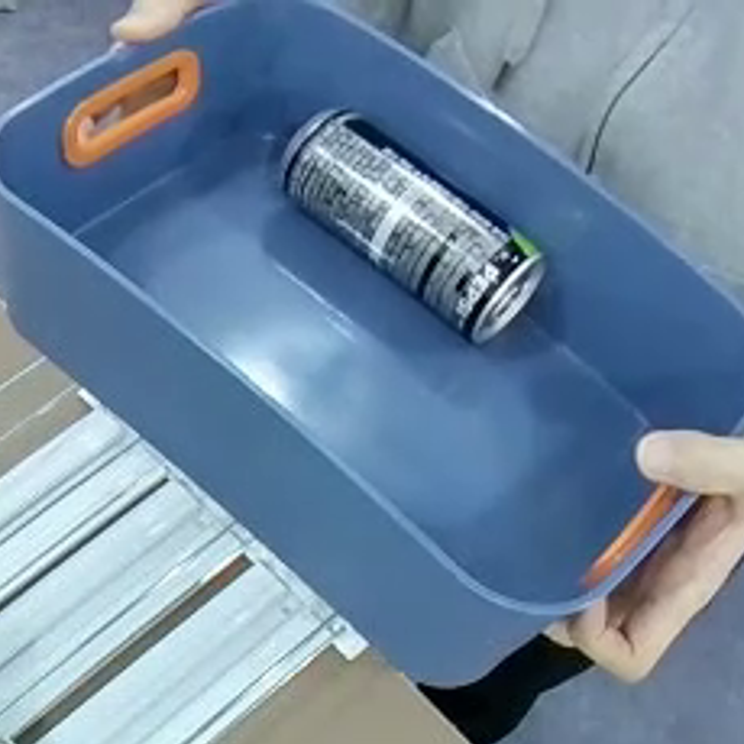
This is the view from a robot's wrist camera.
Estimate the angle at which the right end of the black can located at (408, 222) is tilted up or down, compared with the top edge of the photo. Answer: Down by 37 deg.
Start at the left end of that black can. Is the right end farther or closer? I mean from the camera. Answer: Closer.
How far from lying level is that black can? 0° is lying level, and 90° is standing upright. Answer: 1 deg.
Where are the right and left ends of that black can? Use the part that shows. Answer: (520, 311) and (291, 138)
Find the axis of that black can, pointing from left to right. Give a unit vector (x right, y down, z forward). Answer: (0.74, 0.62, -0.27)
